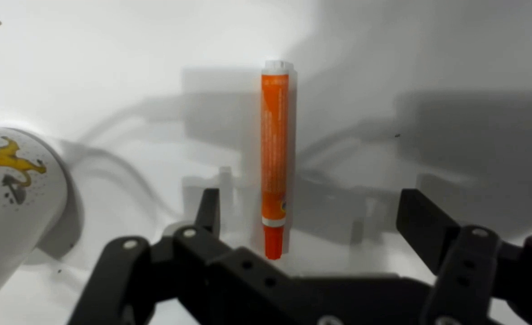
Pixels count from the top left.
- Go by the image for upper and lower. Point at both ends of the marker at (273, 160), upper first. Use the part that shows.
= (275, 60) and (272, 259)
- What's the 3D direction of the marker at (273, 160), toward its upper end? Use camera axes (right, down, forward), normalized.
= (0.00, -0.95, -0.31)
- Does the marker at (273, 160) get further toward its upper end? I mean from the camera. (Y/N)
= N
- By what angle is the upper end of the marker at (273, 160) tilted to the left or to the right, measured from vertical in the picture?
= to the right by 1 deg
